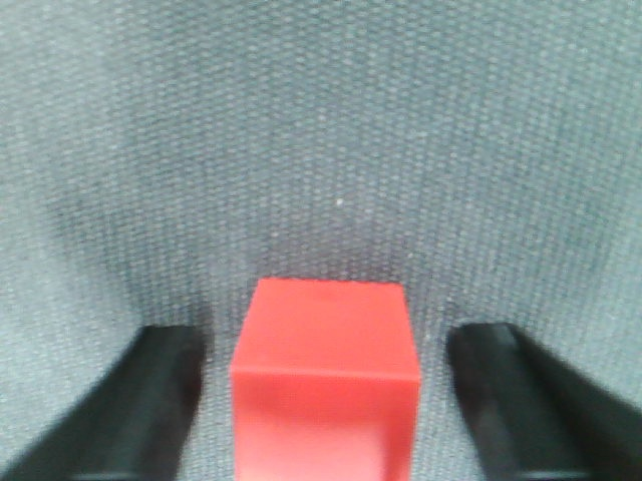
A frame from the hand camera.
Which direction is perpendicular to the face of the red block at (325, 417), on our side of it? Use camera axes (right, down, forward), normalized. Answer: [-0.05, 0.35, -0.94]
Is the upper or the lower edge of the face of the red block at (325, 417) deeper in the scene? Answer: Lower.
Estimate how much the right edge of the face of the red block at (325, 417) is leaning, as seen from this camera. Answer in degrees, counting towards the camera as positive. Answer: 3
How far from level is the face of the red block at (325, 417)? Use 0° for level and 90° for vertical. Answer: 4°.
